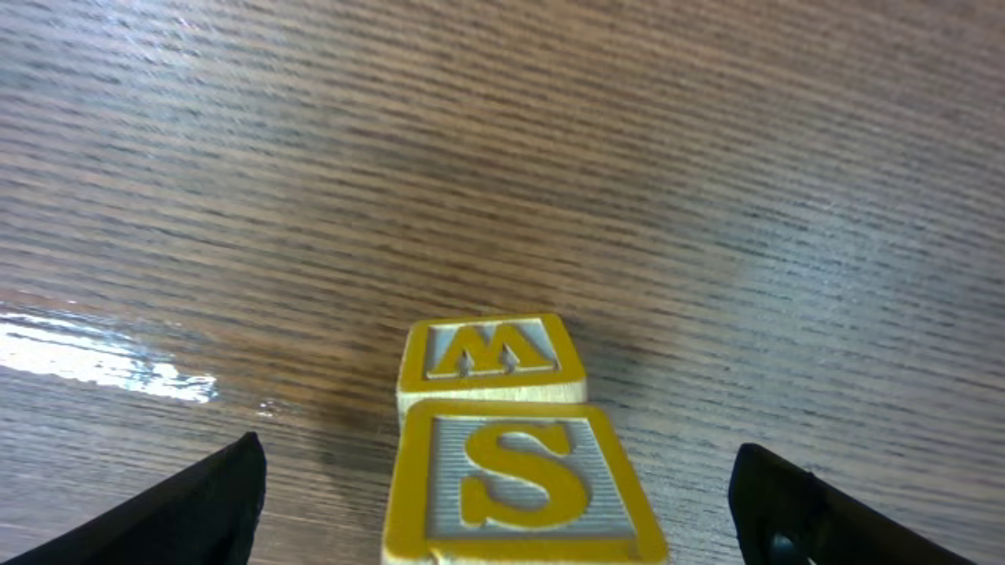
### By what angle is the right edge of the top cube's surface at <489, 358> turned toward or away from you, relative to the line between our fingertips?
3° toward

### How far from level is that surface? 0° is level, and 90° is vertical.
84°

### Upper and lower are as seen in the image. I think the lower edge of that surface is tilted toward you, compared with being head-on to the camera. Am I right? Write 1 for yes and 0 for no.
1

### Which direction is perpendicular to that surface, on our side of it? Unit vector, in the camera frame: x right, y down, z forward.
x=-0.05, y=-0.91, z=-0.41

